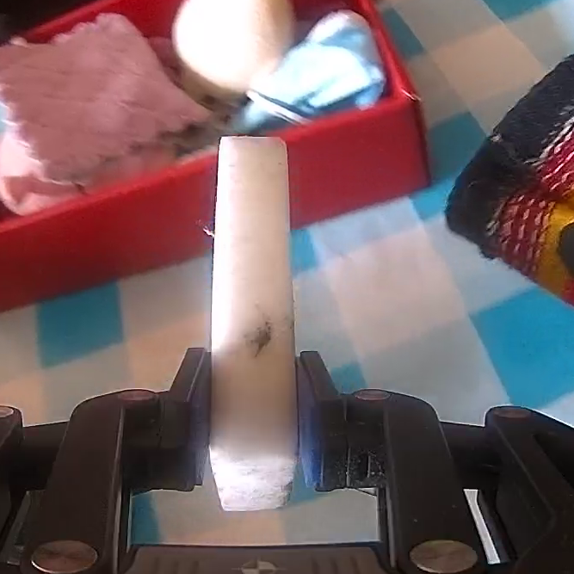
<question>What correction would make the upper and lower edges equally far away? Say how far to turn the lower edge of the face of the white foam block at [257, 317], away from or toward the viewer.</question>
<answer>turn it 27 degrees away from the viewer</answer>
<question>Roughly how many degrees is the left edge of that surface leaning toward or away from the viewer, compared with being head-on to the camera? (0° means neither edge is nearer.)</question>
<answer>4 degrees toward</answer>
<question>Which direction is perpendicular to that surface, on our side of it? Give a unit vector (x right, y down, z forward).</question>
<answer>(0.11, -0.49, -0.87)</answer>
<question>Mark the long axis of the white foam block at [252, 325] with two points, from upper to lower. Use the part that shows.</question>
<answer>[248, 137] and [258, 512]</answer>
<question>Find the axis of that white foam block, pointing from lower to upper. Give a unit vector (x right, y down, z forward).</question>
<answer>(-0.05, -0.87, 0.49)</answer>
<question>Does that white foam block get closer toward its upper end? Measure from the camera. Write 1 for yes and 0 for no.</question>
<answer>0</answer>
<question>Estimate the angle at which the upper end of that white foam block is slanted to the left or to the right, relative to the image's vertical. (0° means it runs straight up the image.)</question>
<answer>2 degrees left</answer>
